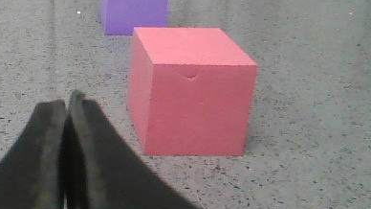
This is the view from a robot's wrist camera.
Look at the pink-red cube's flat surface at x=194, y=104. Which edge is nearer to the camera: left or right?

left

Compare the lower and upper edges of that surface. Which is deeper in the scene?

lower

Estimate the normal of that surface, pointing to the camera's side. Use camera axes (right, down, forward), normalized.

[0.20, 0.47, -0.86]

